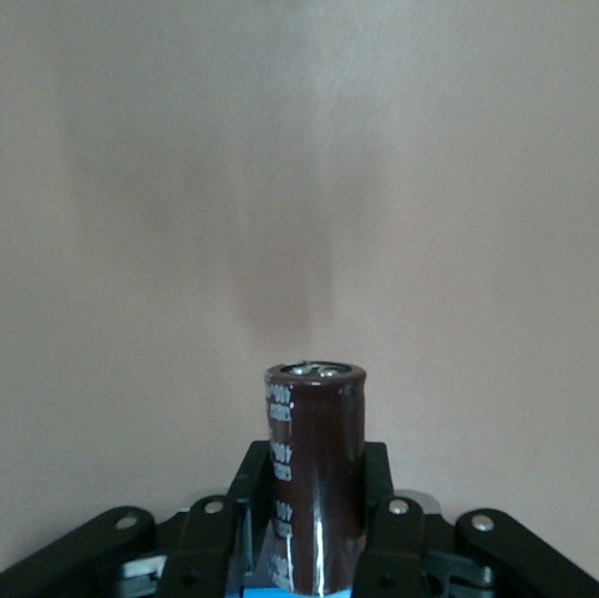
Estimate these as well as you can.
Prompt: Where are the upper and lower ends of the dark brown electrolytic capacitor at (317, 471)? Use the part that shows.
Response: (315, 361) and (320, 597)

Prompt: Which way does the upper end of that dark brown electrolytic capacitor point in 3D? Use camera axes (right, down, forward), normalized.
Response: [-0.02, -1.00, -0.04]

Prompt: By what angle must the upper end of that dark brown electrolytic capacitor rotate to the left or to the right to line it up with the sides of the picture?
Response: turn it 1 deg right

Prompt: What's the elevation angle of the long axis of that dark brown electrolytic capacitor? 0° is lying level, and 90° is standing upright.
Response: 7 deg

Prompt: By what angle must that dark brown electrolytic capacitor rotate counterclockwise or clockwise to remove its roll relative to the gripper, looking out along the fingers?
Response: 0 deg

